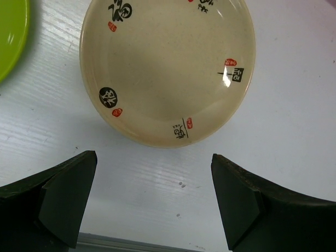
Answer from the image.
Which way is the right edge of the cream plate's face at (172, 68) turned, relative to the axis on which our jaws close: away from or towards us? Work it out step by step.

Normal (right, down, forward): x=0.30, y=0.27, z=-0.92
Line between the fingertips: x=1.00, y=0.01, z=0.03
Result: away

